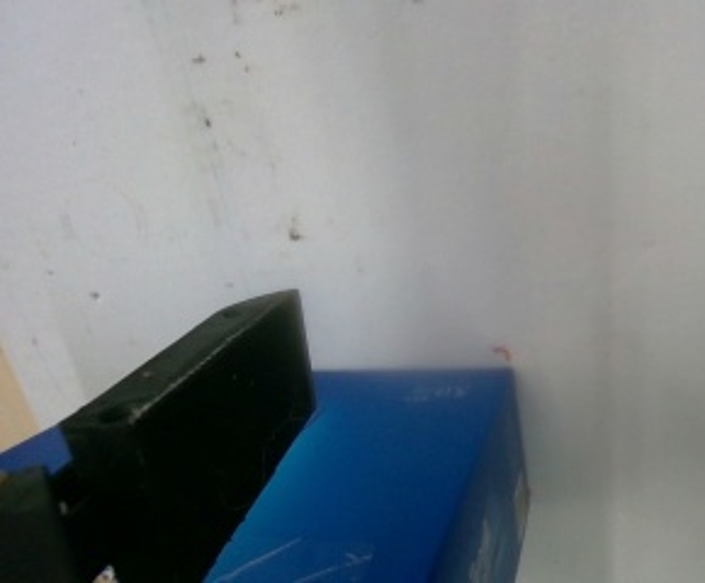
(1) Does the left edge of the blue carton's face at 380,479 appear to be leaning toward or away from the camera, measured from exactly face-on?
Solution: Away
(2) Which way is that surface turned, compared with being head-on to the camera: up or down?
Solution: Up
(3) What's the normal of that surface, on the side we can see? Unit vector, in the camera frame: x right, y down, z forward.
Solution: x=-0.18, y=-0.95, z=-0.27
